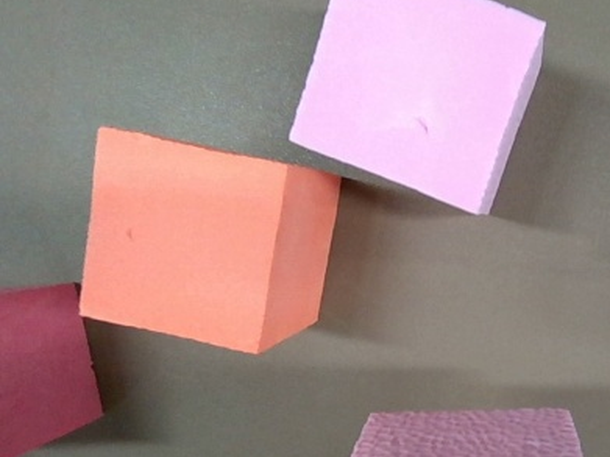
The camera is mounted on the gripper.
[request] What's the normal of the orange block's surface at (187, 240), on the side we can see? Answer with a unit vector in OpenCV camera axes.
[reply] x=-0.33, y=0.02, z=-0.95
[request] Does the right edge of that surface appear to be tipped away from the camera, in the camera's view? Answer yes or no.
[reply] no
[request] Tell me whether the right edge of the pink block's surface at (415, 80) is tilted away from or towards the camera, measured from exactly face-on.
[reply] towards the camera
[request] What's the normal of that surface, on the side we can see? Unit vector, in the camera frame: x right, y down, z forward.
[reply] x=-0.33, y=0.04, z=-0.94
